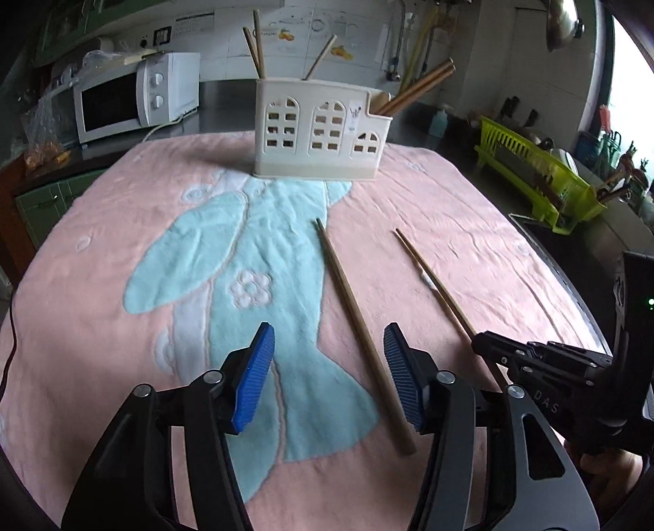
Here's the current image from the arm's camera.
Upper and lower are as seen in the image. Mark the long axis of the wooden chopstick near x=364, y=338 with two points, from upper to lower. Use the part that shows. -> x=315, y=220 and x=411, y=454
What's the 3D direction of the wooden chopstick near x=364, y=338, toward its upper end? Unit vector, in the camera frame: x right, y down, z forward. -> [-0.28, -0.71, 0.64]
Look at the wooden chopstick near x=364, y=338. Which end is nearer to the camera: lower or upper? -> lower
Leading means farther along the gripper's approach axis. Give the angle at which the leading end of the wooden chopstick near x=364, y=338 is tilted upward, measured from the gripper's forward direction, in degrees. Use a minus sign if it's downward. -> 32
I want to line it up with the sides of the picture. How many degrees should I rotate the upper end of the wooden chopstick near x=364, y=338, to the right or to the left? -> turn it 22 degrees right
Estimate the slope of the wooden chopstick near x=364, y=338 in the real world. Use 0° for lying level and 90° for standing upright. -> 0 degrees
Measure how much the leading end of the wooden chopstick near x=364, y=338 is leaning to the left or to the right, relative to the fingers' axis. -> 19 degrees left
